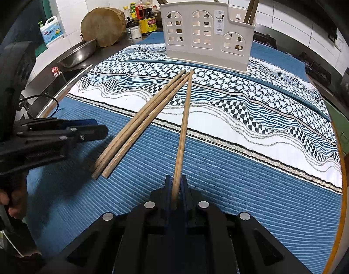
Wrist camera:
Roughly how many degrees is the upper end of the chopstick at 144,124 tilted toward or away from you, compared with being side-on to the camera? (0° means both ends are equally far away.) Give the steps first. Ends: upper 189,76; lower 104,177
Axis, lower to upper (right, down, forward): [0.51, -0.73, 0.45]
Result: 30 deg away from me
